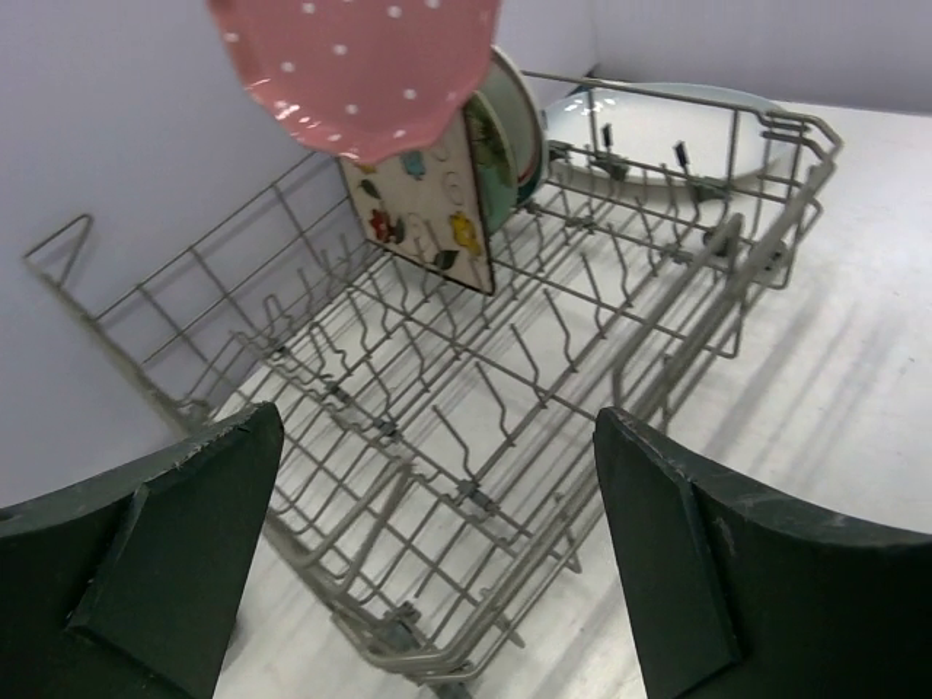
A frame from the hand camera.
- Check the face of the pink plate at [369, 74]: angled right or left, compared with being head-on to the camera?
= left
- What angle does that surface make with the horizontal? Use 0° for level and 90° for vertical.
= 64°
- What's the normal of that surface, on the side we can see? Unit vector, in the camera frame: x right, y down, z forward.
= [-0.29, 0.44, -0.85]
